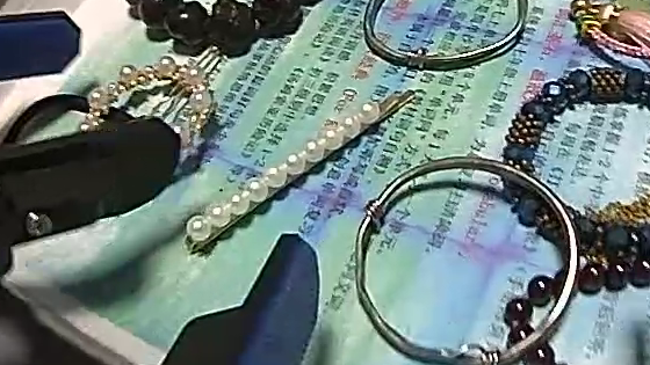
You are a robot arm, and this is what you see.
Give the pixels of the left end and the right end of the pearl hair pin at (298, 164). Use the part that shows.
(187, 242) and (409, 85)
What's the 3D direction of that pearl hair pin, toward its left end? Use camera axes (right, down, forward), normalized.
x=-0.80, y=0.58, z=-0.14
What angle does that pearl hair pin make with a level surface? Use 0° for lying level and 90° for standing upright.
1°.
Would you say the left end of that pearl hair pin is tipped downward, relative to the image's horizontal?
Yes.
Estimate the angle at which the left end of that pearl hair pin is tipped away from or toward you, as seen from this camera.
7° toward me.
